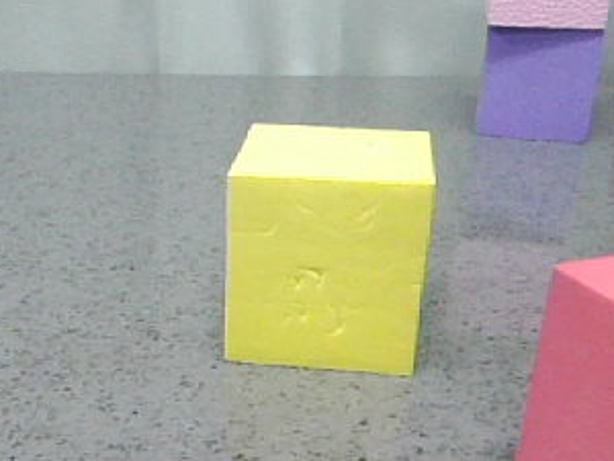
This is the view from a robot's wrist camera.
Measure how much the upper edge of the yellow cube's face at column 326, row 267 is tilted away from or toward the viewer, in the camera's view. 21° toward
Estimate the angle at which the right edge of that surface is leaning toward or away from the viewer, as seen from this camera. 4° toward
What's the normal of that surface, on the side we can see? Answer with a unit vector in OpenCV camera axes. (-0.08, 0.32, -0.95)
